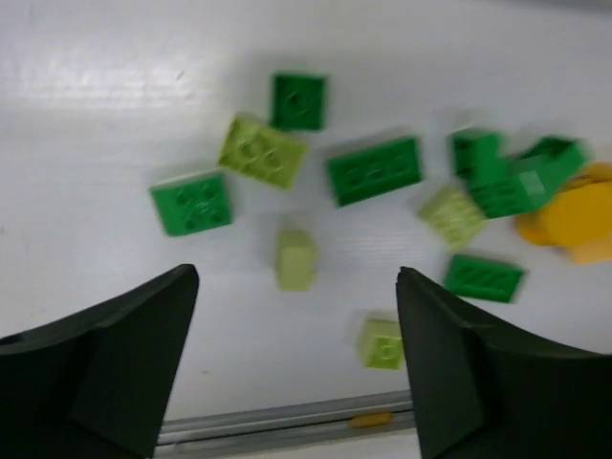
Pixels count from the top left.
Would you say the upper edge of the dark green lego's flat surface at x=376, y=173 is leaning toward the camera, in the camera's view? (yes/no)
Yes
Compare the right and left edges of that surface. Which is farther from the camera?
The right edge
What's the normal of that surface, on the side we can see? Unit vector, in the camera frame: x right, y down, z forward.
x=0.14, y=0.32, z=-0.94
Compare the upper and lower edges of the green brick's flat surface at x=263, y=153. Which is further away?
The lower edge
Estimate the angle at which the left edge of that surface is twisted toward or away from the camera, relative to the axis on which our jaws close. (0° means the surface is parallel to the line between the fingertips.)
Toward the camera by 8 degrees
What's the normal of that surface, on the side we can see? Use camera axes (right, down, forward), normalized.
x=0.13, y=0.39, z=-0.91
